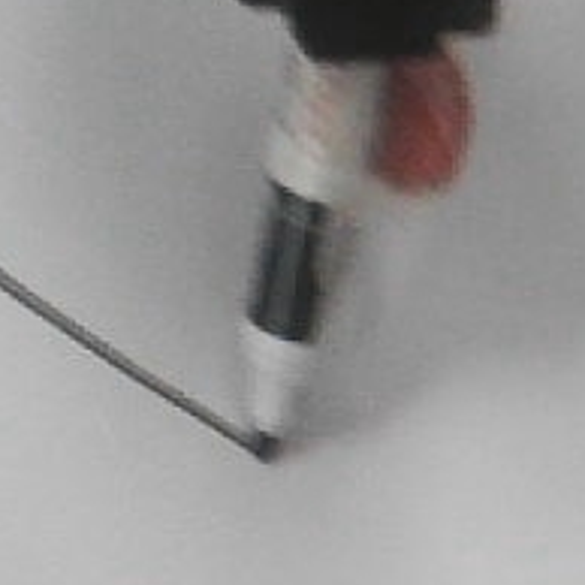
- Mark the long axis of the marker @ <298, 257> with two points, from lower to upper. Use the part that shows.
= <259, 456> and <338, 50>
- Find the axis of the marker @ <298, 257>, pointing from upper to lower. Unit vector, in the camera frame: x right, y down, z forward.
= x=-0.18, y=0.82, z=0.54
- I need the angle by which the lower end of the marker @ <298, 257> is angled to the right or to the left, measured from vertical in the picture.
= 11 degrees to the left
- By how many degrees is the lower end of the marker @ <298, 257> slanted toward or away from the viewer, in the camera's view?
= 32 degrees away from the viewer
